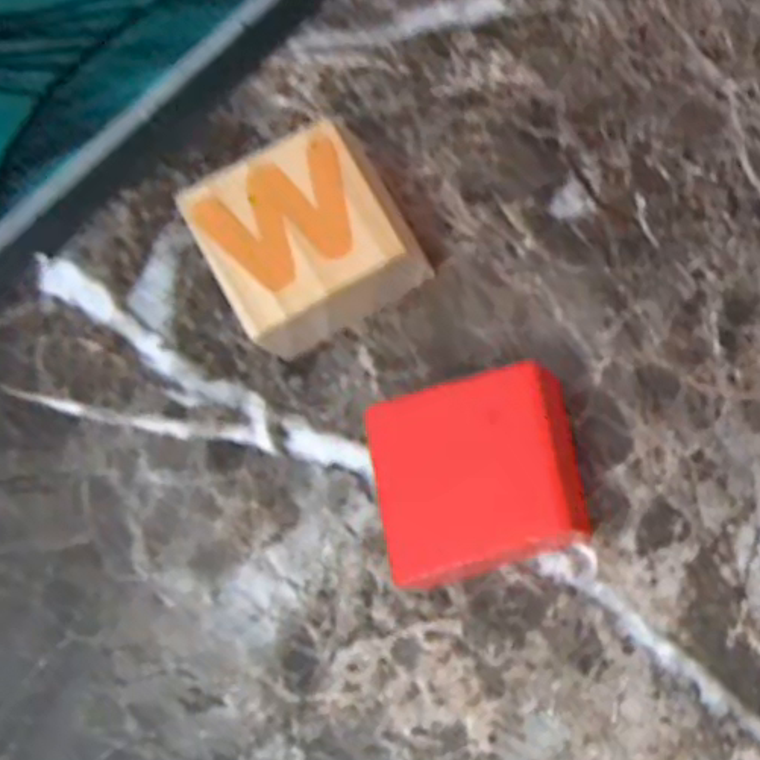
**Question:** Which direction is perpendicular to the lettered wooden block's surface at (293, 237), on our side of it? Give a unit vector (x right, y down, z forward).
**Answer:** (-0.40, -0.22, -0.89)

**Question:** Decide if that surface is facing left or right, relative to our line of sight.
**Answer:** left

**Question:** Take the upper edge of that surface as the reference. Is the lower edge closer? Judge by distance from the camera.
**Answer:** yes

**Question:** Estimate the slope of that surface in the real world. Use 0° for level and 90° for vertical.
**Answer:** 1°

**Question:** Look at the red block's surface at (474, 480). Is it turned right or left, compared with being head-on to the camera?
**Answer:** left

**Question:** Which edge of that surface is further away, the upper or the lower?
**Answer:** the upper edge

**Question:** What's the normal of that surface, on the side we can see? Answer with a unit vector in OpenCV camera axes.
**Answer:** (-0.42, -0.25, -0.87)

